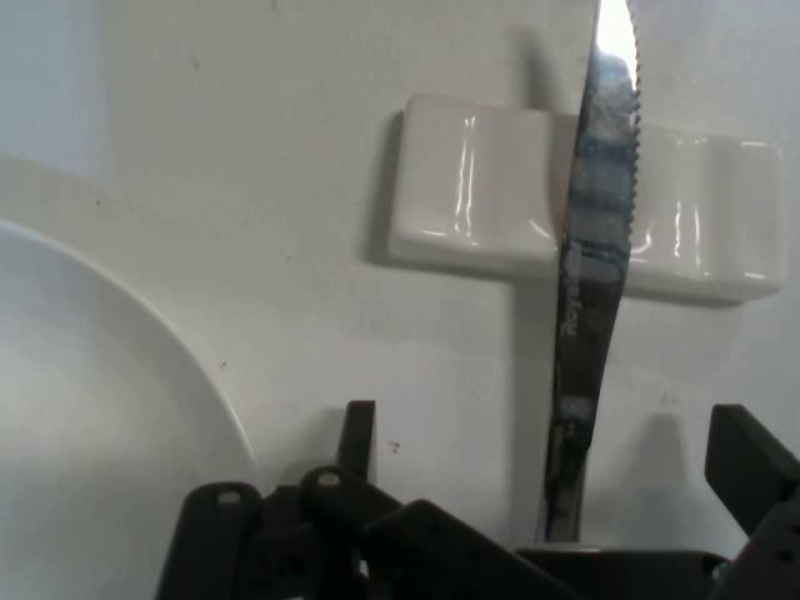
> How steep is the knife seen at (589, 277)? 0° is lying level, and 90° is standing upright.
9°
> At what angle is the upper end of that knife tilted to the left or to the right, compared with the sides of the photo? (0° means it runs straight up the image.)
7° right
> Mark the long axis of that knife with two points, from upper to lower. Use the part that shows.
(624, 0) and (557, 542)
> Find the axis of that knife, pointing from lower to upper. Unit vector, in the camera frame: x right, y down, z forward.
x=0.11, y=-0.99, z=-0.03
